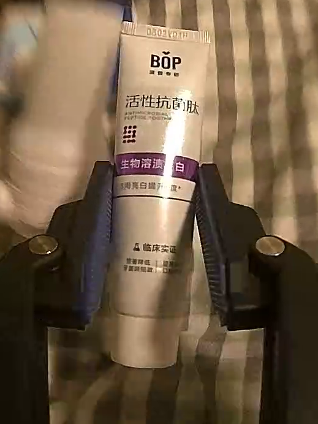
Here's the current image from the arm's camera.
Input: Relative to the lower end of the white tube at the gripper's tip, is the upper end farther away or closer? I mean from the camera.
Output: closer
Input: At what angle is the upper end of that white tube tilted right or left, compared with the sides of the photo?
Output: right by 4 degrees
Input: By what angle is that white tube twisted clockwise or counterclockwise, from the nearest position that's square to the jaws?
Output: clockwise by 4 degrees
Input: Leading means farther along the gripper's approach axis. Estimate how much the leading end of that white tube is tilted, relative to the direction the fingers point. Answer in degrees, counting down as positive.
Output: -63
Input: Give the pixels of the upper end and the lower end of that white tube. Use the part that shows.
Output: (x=166, y=24) and (x=142, y=367)
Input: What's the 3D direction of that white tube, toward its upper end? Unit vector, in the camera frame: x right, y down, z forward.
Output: x=0.07, y=-0.99, z=-0.15
